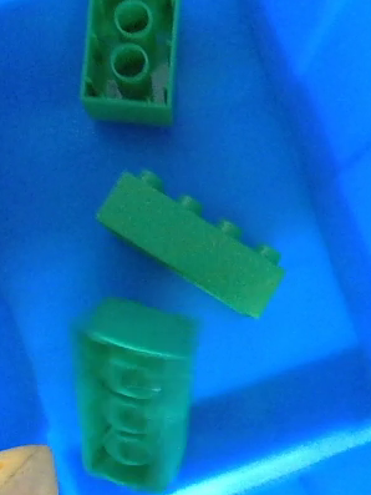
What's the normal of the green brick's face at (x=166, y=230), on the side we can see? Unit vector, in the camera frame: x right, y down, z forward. (-0.03, -0.06, -1.00)
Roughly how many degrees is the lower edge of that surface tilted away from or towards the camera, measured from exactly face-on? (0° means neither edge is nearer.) towards by 6 degrees
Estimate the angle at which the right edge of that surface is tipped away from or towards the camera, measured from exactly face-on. towards by 4 degrees
